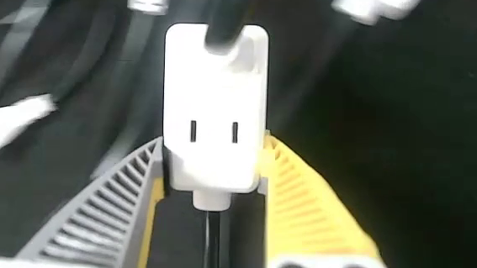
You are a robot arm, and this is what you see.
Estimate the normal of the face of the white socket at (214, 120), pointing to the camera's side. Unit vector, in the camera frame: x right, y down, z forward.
(-0.02, 0.17, -0.98)
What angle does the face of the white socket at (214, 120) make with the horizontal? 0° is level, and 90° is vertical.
15°.
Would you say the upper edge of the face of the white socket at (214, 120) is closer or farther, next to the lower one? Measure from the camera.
Closer.
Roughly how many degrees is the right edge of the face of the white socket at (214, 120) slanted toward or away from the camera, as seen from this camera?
Toward by 5°.
